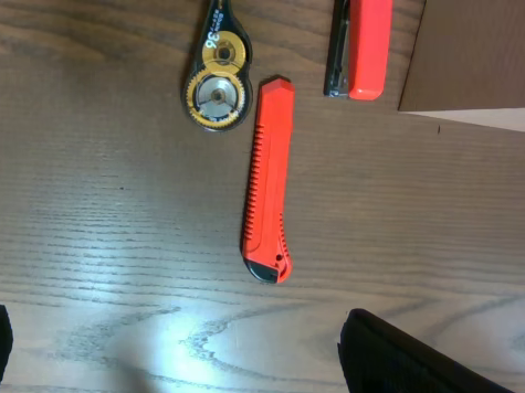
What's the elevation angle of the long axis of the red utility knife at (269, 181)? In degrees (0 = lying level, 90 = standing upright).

3 deg

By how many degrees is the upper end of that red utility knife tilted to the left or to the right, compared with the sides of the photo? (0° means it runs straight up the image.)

to the right by 5 deg

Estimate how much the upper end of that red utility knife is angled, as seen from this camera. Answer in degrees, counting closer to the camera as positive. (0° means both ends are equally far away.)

6

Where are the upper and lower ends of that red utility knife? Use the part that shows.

(277, 79) and (260, 281)

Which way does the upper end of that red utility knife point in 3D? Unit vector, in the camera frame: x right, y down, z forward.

[0.08, -0.99, -0.13]

